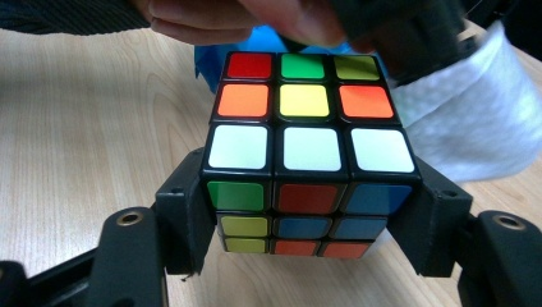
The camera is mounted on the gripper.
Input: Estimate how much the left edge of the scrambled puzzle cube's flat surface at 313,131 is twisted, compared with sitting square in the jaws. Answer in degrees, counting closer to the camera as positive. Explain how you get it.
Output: Normal (right, down, forward): x=0.01, y=-0.53, z=-0.85
Line between the fingertips: x=1.00, y=0.01, z=0.01
Result: 0
